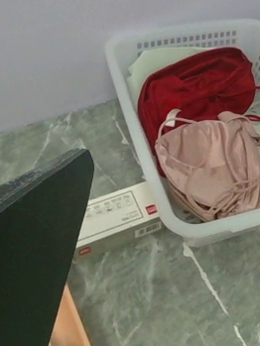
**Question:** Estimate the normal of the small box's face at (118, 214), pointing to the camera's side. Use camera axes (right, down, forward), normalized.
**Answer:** (-0.05, -0.61, -0.79)

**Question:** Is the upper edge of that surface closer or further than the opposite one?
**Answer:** Further.

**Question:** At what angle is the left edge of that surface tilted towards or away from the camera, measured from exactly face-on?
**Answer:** Away by 5°.

